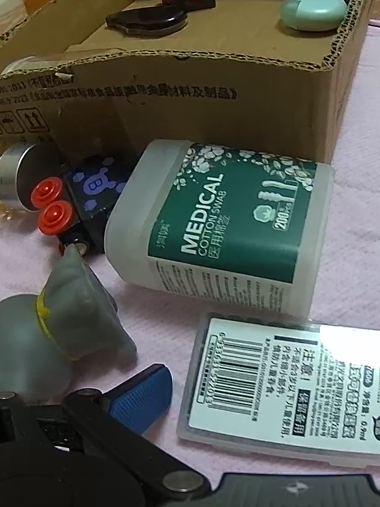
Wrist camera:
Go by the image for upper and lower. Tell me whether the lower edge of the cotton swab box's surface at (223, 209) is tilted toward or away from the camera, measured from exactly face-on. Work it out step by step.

Normal (right, down, forward): (-0.20, -0.48, -0.86)
Result: Toward.

